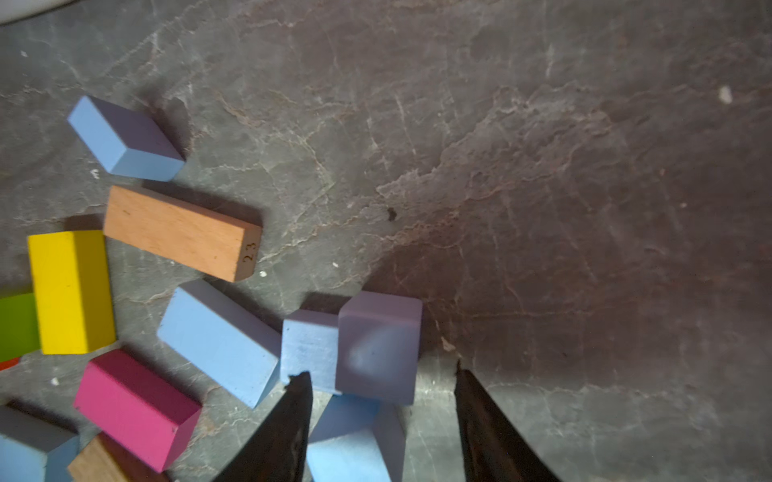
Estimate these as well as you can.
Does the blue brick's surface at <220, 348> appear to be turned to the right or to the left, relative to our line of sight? left
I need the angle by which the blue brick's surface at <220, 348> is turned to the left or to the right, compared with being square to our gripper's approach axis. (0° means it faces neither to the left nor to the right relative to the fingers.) 10° left
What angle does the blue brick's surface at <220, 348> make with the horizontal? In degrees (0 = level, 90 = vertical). 2°
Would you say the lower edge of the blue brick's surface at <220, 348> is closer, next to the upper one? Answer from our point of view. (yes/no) no
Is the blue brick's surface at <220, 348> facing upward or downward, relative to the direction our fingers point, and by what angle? 22° up
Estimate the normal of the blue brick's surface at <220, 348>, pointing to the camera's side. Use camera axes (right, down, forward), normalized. x=-0.16, y=0.10, z=-0.98
